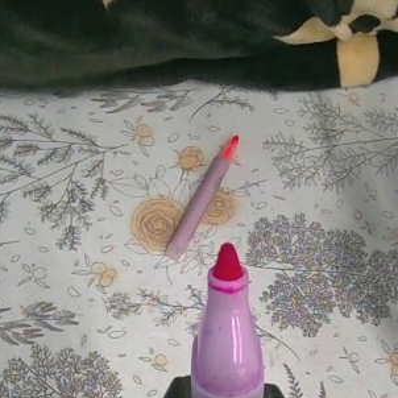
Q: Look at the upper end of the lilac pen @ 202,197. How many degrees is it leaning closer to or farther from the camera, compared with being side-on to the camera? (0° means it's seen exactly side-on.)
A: 28° farther from the camera
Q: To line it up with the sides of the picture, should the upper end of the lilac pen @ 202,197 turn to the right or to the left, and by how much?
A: turn it 28° to the left
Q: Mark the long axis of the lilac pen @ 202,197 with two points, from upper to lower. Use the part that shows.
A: 236,135 and 170,258
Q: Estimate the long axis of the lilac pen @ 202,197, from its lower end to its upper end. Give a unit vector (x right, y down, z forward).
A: x=0.43, y=-0.77, z=0.47
